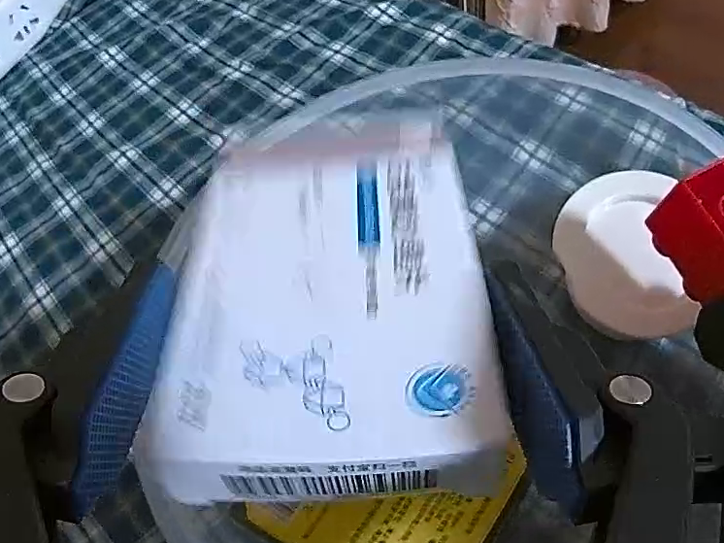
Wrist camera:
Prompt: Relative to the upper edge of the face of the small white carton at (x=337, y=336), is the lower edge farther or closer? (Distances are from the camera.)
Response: Closer.

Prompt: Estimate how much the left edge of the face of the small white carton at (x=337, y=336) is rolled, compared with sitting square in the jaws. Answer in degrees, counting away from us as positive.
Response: 3

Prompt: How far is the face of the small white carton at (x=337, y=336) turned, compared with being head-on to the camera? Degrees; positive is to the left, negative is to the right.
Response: 2

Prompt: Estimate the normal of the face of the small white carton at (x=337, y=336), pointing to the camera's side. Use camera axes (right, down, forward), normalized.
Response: x=0.00, y=-0.59, z=-0.81

